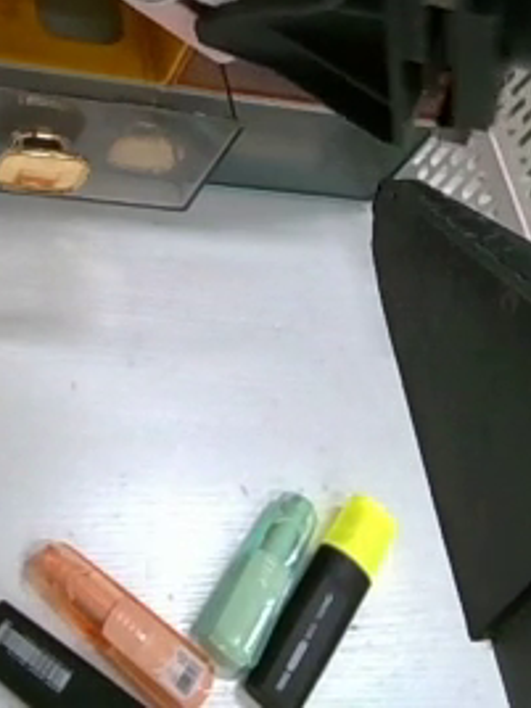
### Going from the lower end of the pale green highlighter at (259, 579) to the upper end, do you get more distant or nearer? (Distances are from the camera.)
More distant

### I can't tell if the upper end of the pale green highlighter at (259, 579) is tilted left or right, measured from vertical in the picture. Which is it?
Right

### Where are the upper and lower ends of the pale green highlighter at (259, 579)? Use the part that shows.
(301, 496) and (213, 666)

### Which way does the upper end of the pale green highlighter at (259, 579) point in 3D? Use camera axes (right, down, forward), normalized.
(0.43, -0.66, 0.61)

